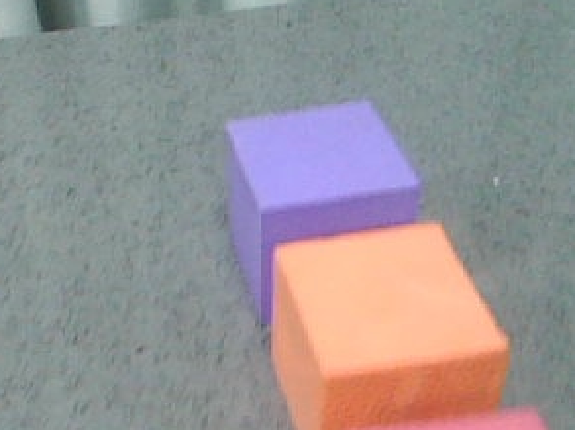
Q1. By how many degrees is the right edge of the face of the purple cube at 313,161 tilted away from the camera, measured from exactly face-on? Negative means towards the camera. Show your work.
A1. Normal (right, down, forward): x=0.00, y=-0.79, z=-0.61
Result: 2

